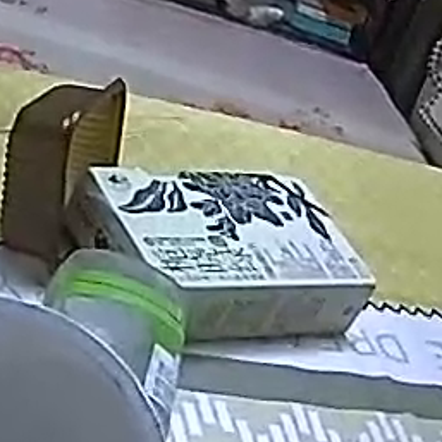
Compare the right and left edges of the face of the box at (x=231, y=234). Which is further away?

Right.

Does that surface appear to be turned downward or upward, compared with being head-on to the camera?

Up.

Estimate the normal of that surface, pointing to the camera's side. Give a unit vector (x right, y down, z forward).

x=0.41, y=-0.76, z=-0.50

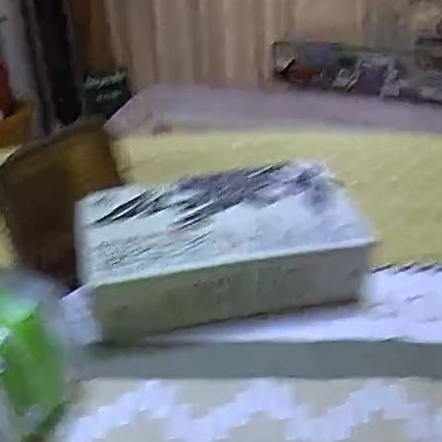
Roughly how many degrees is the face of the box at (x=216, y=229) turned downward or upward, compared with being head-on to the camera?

Up by 55°.

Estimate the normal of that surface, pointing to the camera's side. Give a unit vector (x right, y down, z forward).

x=-0.04, y=-0.83, z=-0.56

